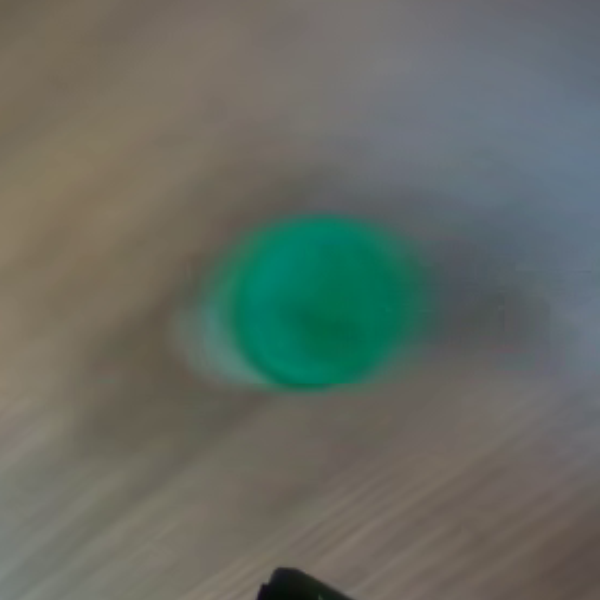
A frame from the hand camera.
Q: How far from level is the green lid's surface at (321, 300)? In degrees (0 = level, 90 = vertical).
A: 4°
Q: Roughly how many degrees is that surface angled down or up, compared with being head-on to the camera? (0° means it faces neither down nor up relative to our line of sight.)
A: up by 10°
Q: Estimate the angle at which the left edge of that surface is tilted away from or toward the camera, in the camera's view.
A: toward the camera by 18°
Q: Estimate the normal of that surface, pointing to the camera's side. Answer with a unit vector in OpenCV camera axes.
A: x=0.29, y=-0.16, z=-0.94
